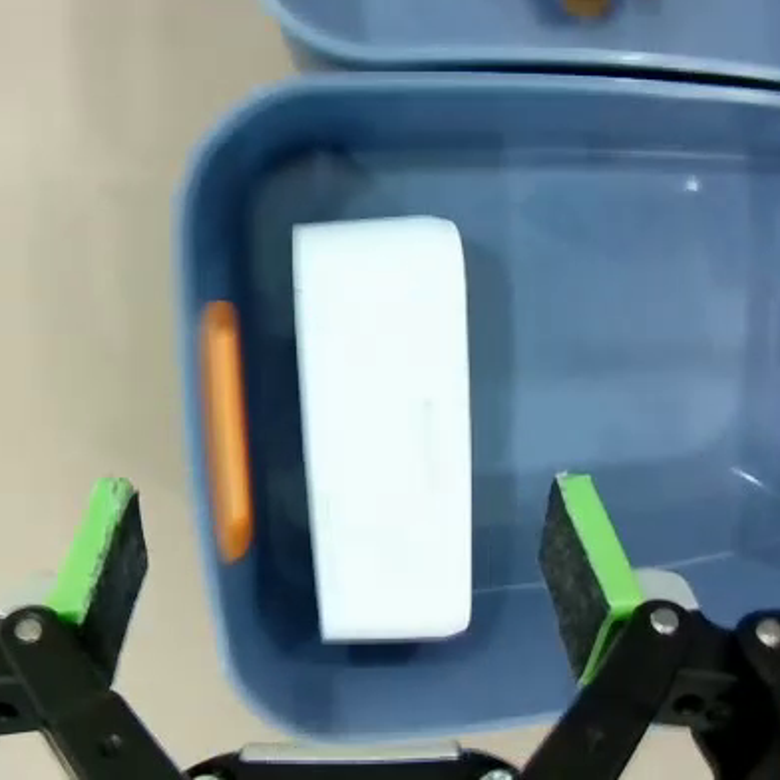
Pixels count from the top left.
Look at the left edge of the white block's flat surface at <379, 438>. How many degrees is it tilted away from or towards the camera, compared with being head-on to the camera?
3° towards.
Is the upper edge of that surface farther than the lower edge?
No.
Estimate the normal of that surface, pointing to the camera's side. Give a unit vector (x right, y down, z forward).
[0.07, 0.22, -0.97]
